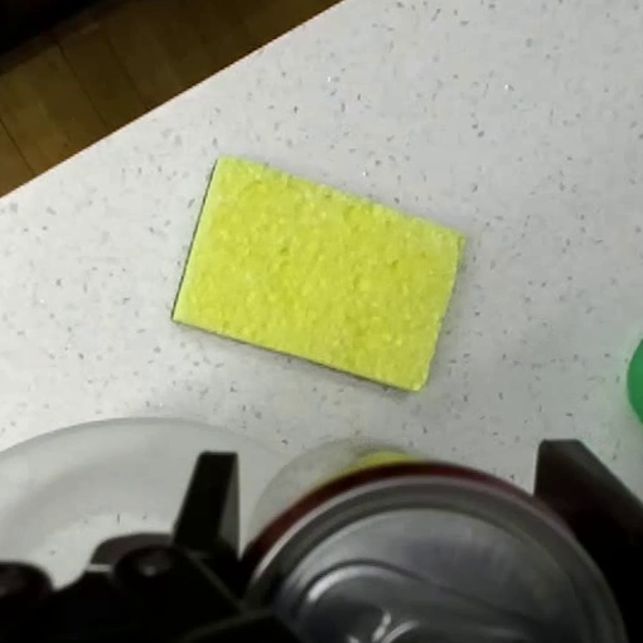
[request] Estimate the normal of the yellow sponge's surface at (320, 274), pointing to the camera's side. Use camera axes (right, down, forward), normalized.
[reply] [0.29, -0.01, -0.96]
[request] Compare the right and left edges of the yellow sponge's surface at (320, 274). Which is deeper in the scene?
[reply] right
